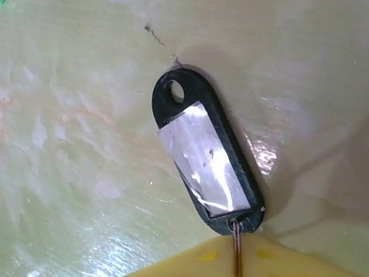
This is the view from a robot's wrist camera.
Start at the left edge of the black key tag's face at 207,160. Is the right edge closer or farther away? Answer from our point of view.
closer
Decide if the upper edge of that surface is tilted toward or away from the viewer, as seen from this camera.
toward the viewer
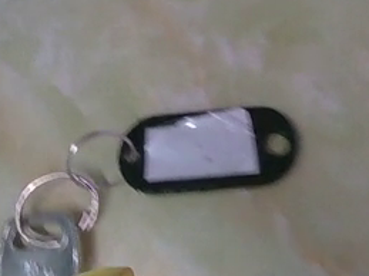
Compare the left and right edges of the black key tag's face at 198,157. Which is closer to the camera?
the right edge
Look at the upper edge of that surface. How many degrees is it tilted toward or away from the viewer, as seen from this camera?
8 degrees away from the viewer
